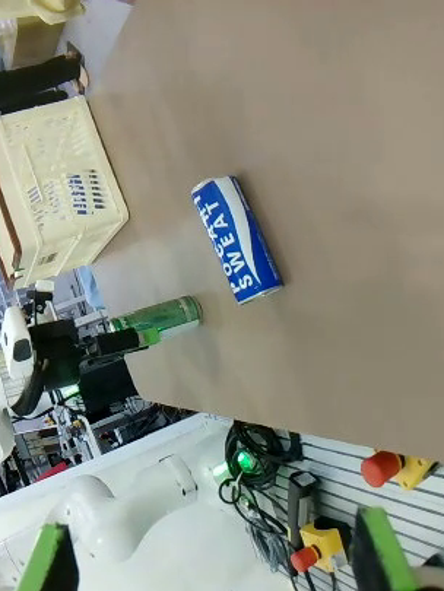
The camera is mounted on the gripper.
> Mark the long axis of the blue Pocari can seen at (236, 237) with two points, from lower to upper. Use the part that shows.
(262, 296) and (209, 179)
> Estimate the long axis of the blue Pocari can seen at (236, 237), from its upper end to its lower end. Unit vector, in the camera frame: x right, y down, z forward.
[0.39, 0.92, -0.09]
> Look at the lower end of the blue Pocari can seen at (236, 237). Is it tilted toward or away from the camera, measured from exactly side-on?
Toward.
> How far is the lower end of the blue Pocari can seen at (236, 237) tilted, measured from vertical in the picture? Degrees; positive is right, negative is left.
24
